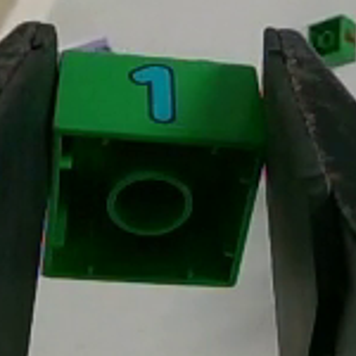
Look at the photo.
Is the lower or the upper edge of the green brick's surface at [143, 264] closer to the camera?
Upper.
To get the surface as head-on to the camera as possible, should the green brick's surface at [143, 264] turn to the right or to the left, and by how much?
Turn it 4° right.
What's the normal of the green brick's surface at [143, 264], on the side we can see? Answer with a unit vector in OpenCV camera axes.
[-0.02, 0.67, -0.75]
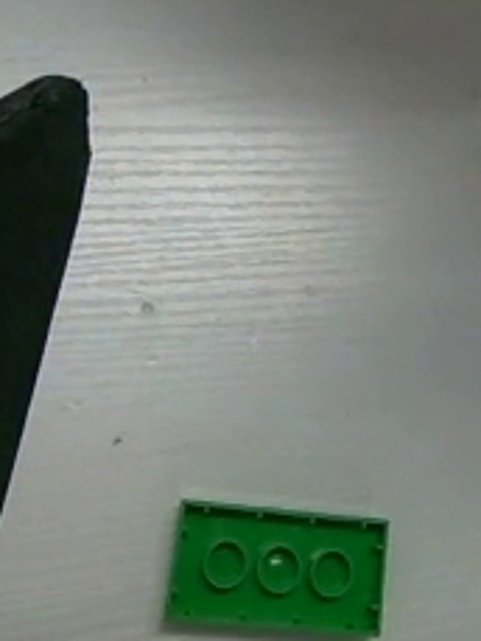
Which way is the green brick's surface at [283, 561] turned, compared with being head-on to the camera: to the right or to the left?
Right.
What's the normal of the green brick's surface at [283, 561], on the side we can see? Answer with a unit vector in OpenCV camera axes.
[0.13, -0.24, -0.96]
